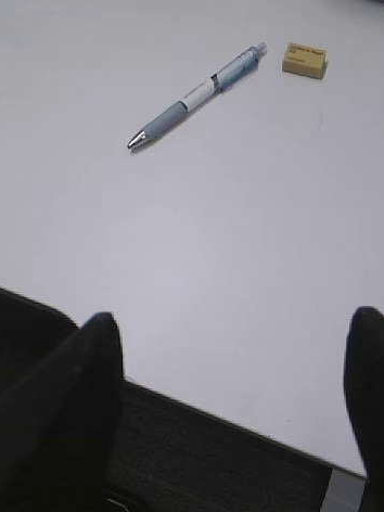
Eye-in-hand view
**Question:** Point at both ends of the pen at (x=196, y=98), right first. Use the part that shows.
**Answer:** (x=267, y=46) and (x=128, y=148)

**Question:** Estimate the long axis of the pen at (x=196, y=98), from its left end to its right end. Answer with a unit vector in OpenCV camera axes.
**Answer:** [0.71, -0.63, 0.30]

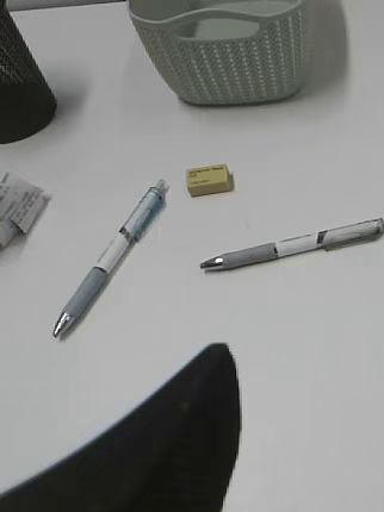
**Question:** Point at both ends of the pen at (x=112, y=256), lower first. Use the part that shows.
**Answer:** (x=54, y=336) and (x=166, y=182)

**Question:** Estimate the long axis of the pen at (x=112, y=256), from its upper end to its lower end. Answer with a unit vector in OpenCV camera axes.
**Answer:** [-0.44, 0.75, -0.49]

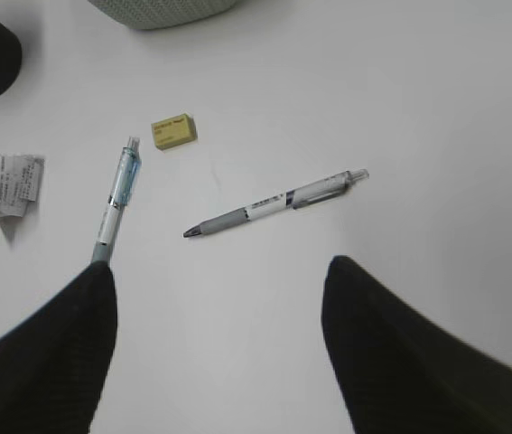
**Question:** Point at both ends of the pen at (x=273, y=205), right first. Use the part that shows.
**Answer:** (x=369, y=174) and (x=183, y=235)

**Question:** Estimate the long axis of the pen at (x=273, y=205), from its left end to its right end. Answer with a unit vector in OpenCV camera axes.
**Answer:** [0.95, -0.31, -0.11]

